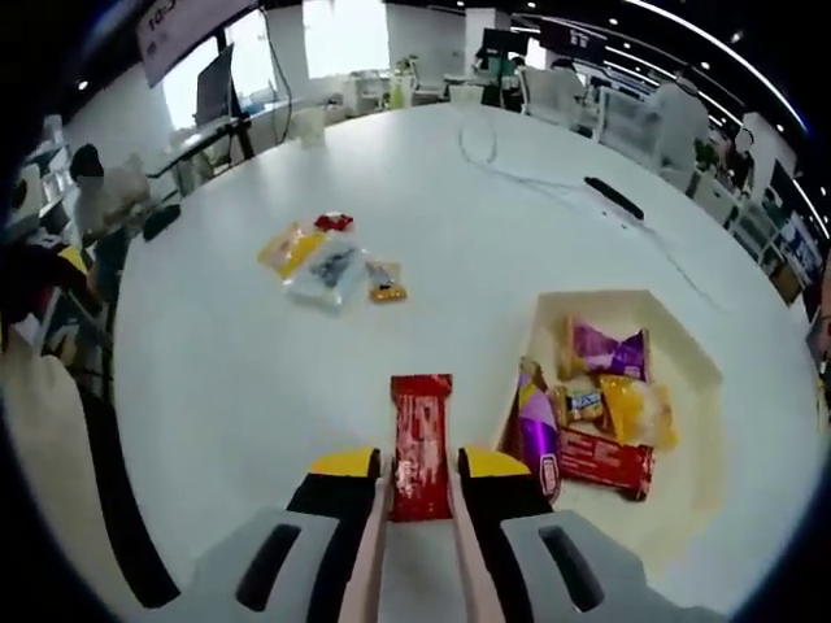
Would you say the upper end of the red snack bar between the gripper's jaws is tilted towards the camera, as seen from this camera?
no
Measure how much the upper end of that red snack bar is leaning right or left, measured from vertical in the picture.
2 degrees left
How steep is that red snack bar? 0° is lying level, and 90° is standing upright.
6 degrees
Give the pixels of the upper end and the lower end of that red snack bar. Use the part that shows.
<417, 374> and <422, 521>
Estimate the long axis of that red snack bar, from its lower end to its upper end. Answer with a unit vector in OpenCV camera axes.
x=-0.02, y=-0.72, z=0.70
